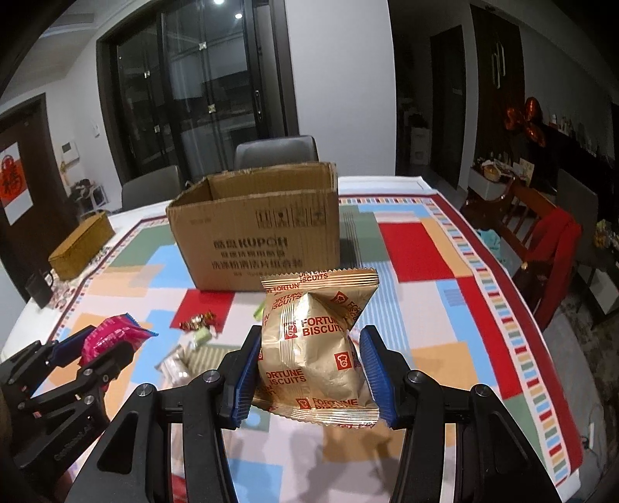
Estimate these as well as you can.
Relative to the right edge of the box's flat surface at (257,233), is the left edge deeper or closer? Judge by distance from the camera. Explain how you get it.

Normal (right, down, forward): x=-0.08, y=0.57, z=-0.82
Result: deeper

